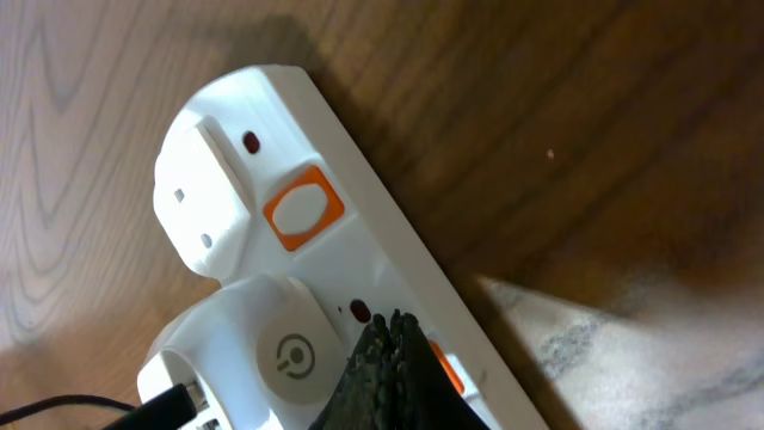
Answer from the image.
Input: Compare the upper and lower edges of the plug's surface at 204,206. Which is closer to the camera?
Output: upper
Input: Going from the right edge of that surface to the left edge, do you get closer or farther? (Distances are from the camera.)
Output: farther
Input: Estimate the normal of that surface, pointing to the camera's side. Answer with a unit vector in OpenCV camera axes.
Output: [-0.55, 0.26, -0.80]
